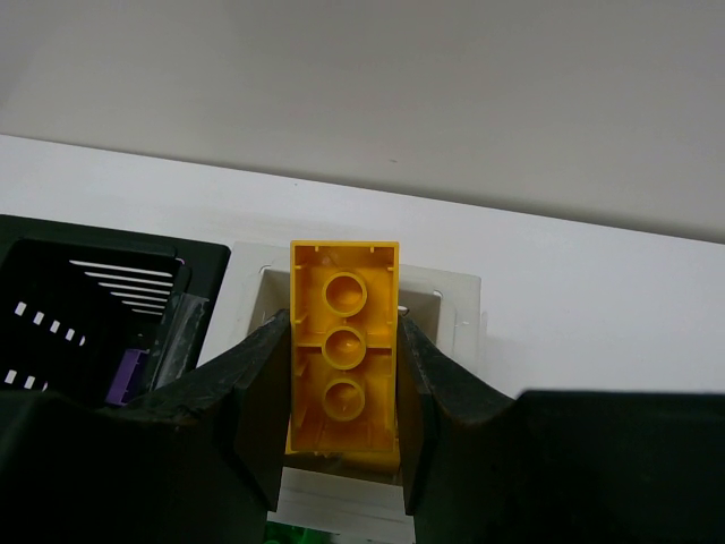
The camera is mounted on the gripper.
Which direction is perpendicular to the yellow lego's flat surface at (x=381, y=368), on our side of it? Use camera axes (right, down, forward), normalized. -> x=0.02, y=-0.12, z=-0.99
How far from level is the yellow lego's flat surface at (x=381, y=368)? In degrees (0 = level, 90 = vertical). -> 18°
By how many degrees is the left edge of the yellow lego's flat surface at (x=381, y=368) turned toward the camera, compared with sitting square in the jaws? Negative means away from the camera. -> 1
